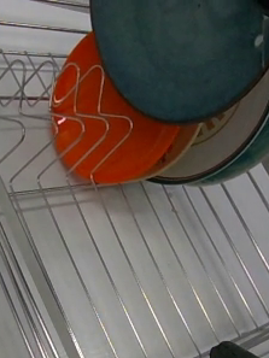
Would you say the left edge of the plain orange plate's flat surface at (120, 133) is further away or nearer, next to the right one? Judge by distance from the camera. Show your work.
Normal (right, down, forward): (-0.47, -0.02, -0.88)
Result: further away
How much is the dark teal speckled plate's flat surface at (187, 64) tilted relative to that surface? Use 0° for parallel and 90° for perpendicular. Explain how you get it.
Normal (right, down, forward): (-0.59, 0.11, -0.80)
Other normal: (-0.47, -0.02, -0.88)
Result: 11 degrees
